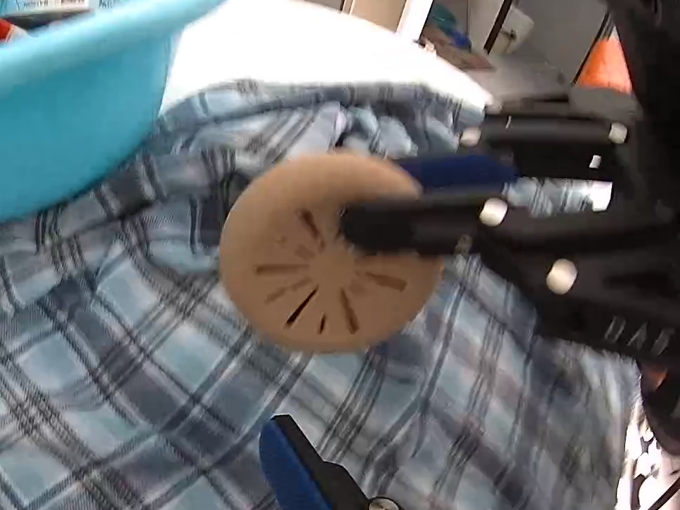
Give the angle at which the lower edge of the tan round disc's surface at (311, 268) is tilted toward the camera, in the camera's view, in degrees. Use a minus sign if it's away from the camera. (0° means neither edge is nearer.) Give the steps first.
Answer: Normal (right, down, forward): (0.07, 0.51, -0.86)
Result: -32
